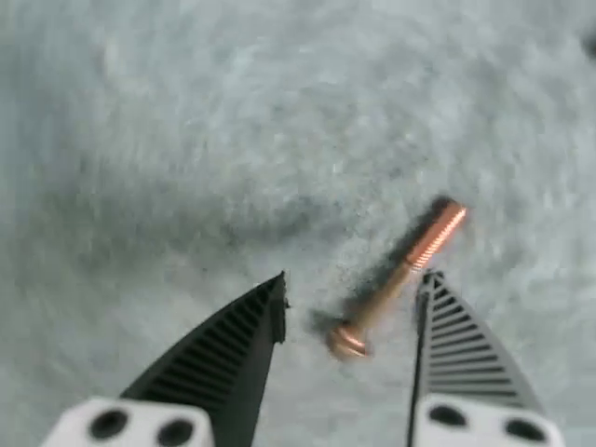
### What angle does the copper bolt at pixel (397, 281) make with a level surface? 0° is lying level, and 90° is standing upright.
0 degrees.

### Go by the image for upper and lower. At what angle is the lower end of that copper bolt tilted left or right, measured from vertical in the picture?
40 degrees left.

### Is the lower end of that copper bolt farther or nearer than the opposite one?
Farther.

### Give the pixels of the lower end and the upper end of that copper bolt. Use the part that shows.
(335, 355) and (461, 205)

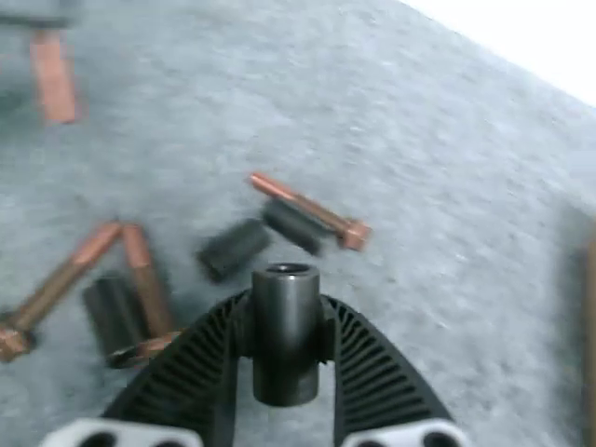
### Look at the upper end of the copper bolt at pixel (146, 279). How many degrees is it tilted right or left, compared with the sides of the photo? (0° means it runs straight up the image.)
17 degrees left.

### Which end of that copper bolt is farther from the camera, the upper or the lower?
Upper.

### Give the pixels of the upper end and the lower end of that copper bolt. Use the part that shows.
(128, 223) and (163, 336)

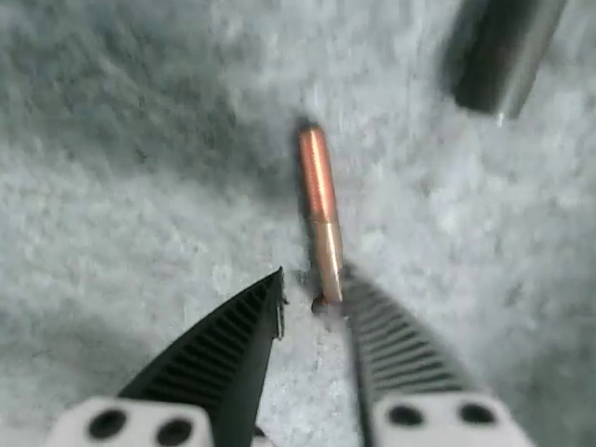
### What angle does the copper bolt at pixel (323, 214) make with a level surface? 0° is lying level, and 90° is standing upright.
2 degrees.

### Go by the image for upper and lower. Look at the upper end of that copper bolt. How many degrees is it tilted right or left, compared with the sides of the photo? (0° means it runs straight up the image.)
7 degrees left.

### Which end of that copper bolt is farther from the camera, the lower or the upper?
Lower.

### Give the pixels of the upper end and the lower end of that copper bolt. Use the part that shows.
(313, 124) and (334, 303)

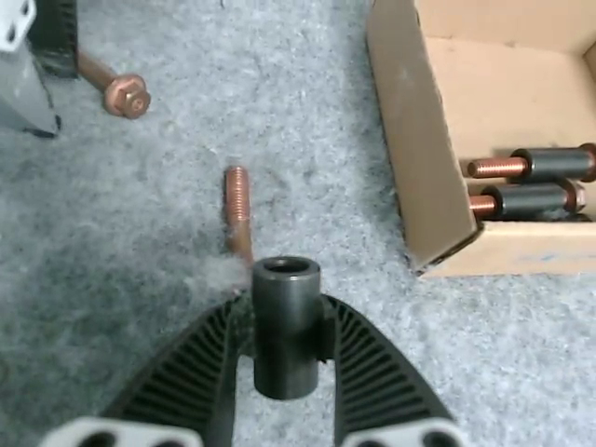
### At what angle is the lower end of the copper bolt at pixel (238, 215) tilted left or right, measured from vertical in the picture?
4 degrees right.

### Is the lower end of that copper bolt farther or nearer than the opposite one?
Nearer.

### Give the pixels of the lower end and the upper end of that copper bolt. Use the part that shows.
(241, 264) and (235, 165)

